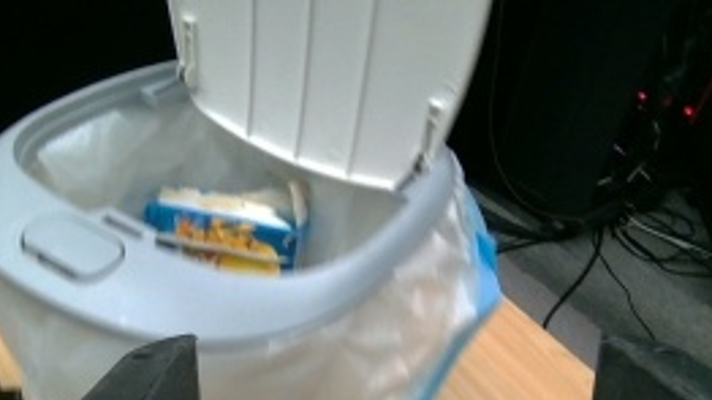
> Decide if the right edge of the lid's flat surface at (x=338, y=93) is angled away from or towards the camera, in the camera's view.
Towards.
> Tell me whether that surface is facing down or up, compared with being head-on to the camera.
Down.
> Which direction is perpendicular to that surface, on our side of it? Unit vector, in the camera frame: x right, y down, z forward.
x=-0.49, y=0.37, z=-0.79
